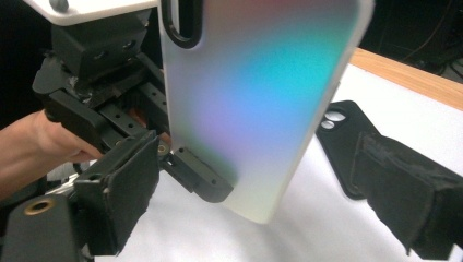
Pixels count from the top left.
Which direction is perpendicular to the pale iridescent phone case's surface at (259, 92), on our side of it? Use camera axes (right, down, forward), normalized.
x=-0.49, y=0.55, z=-0.68
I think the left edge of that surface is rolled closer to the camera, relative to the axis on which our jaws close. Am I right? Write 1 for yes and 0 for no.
0
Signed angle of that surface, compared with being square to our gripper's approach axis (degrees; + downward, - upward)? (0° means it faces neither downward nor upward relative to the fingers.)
21
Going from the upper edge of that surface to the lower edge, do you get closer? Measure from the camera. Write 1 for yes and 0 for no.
0
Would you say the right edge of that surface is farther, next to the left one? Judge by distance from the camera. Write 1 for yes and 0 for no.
0
